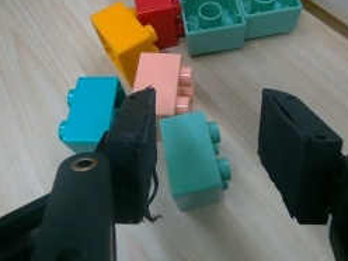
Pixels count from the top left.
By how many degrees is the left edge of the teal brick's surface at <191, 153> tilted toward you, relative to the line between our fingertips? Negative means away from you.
-4
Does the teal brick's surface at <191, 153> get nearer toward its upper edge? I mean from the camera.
No.
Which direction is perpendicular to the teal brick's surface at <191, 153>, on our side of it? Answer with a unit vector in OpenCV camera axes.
(-0.09, -0.35, -0.93)
